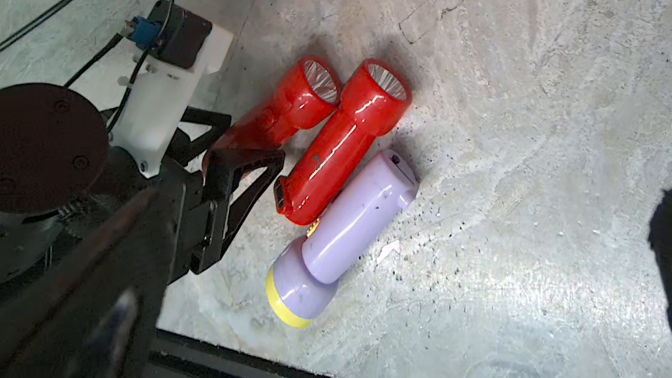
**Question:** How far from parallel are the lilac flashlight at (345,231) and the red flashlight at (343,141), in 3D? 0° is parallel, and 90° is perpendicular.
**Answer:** 7 degrees.

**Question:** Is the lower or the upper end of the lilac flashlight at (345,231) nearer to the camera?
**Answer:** The upper end.

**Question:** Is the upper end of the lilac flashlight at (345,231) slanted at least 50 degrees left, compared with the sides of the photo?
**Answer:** No.

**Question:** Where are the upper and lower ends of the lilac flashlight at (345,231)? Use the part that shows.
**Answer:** (404,159) and (276,313)

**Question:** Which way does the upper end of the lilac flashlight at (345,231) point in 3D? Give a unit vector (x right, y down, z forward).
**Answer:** x=0.63, y=-0.64, z=-0.43

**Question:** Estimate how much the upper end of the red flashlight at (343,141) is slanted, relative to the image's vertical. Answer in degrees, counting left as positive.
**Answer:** -37

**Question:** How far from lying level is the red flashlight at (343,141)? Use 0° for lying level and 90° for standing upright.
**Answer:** 3 degrees.

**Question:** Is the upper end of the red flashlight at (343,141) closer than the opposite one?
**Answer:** Yes.

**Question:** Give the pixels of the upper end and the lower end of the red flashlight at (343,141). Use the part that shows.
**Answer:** (394,72) and (286,218)

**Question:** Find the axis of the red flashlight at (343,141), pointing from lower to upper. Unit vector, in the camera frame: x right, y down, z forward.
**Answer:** x=0.56, y=-0.64, z=-0.53

